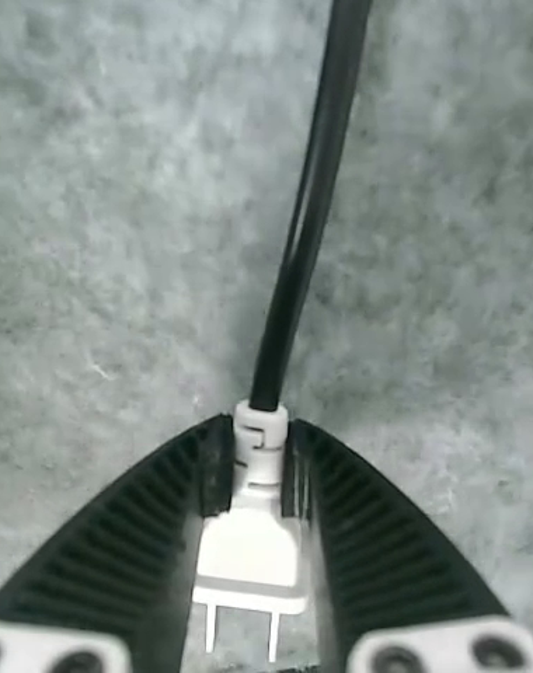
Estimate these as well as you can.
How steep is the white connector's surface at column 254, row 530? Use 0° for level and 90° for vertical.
10°
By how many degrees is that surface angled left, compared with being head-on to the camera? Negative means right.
9
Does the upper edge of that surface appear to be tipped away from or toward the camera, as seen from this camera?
Toward the camera
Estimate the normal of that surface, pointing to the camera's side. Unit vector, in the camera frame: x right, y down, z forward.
(-0.13, 0.26, -0.96)
